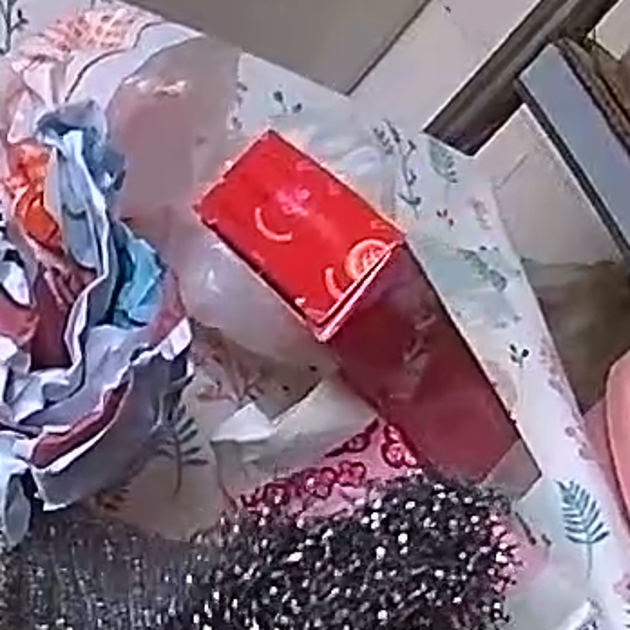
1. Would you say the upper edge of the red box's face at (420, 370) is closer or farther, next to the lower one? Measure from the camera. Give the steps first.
Normal (right, down, forward): (0.66, 0.52, -0.55)
Result: closer
